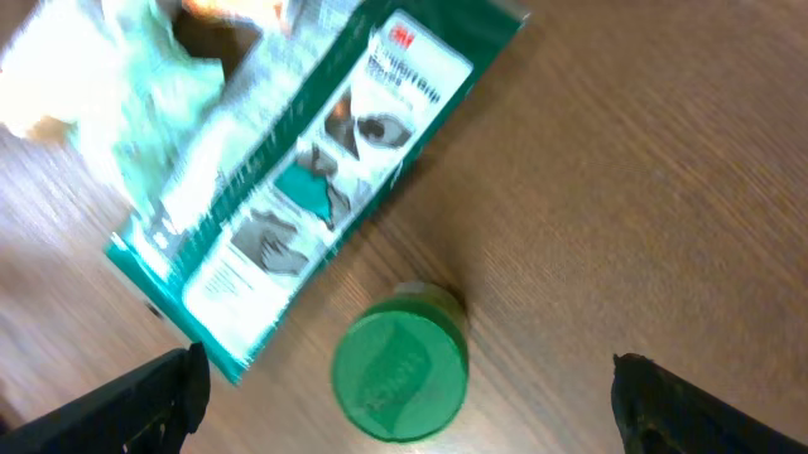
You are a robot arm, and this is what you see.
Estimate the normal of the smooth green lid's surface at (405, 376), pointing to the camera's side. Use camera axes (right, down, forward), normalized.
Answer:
x=-0.17, y=-0.08, z=-0.98
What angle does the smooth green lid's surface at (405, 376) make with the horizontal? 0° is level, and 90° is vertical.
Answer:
7°
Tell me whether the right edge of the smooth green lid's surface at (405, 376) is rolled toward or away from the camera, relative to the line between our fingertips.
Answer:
toward
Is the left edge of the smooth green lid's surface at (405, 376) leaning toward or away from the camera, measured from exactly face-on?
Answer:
away
